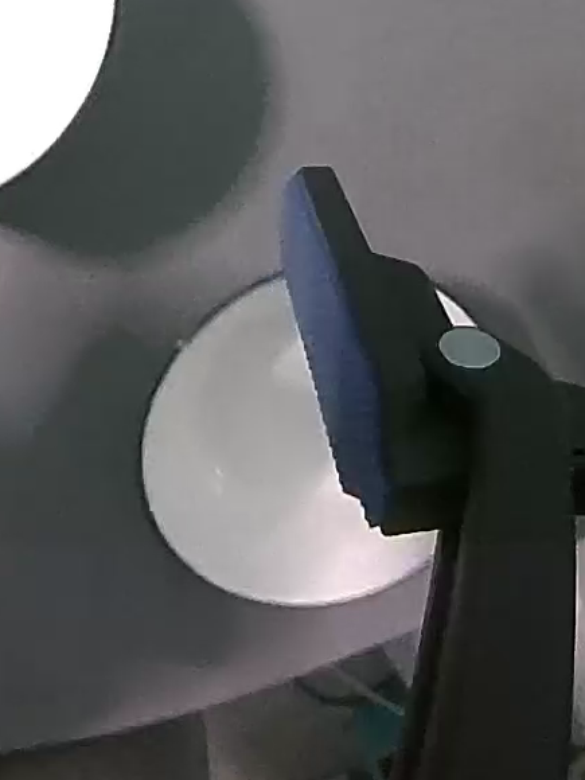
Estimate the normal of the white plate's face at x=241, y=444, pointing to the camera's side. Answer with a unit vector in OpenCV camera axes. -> x=0.23, y=0.34, z=-0.91
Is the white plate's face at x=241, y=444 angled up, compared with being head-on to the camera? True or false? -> False.
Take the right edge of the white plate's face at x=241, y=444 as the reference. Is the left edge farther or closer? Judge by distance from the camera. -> Closer.
